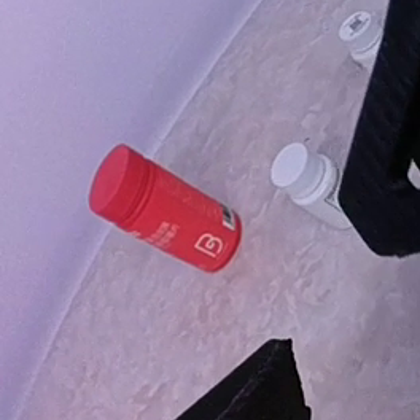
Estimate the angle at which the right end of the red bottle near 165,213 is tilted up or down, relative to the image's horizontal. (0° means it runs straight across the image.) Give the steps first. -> Ends: right 235,251; left 96,172
Result: 30° down
